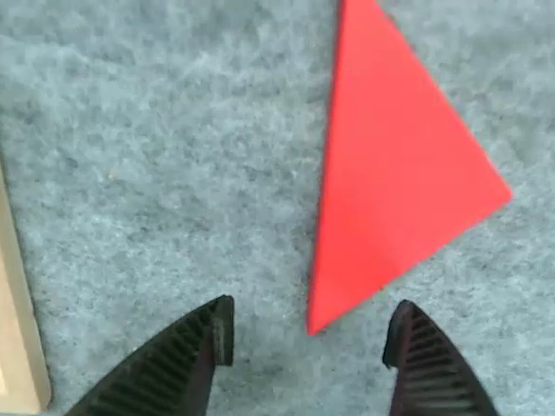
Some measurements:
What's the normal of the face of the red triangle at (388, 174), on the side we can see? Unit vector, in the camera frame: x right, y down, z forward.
(0.06, 0.35, -0.93)
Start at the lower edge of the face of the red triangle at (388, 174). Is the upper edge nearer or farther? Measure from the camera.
nearer
